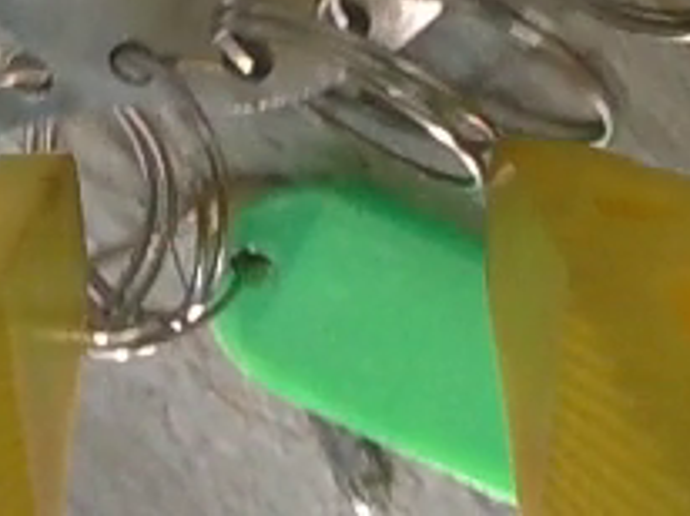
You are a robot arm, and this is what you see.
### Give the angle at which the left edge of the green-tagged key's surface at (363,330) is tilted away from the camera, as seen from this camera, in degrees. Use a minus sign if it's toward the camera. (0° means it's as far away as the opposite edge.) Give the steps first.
Normal (right, down, forward): x=-0.15, y=0.43, z=-0.89
Result: 9

